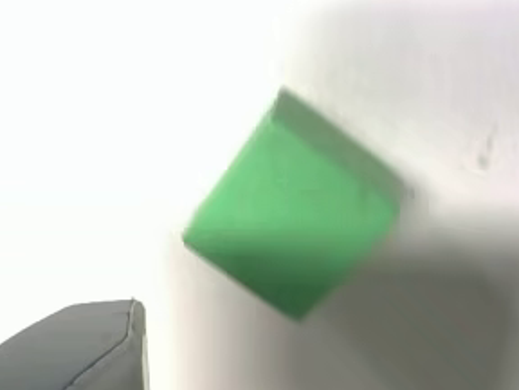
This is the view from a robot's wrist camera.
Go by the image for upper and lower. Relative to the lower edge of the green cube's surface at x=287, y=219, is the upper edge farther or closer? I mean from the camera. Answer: closer
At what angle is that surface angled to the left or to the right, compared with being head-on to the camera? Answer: 3 degrees left
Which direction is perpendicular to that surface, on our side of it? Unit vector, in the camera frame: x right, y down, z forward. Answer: (-0.08, 0.30, -0.95)
